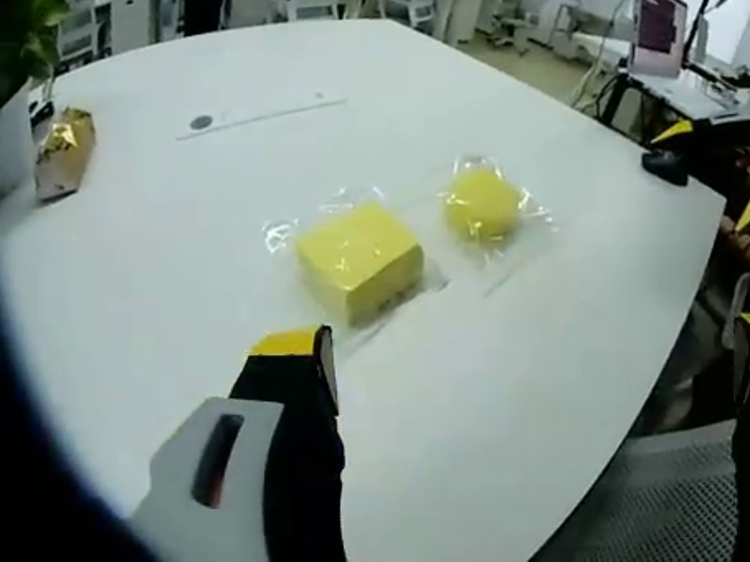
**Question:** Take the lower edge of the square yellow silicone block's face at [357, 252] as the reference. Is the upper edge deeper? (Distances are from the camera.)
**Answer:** Yes

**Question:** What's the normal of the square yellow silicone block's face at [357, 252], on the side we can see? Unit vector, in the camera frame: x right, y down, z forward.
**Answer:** [0.00, -0.62, -0.78]

